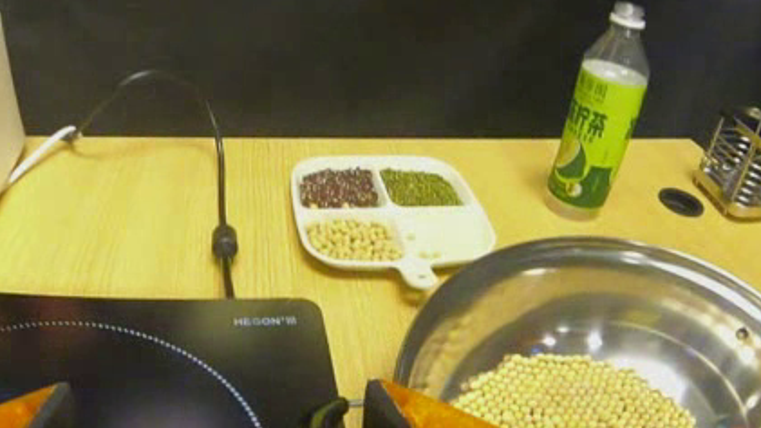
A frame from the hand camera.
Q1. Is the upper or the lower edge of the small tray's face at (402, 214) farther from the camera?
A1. Upper

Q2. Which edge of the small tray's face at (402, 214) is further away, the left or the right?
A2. Right

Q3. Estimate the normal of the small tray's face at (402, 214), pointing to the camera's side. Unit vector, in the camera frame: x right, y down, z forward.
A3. (0.13, -0.79, -0.59)

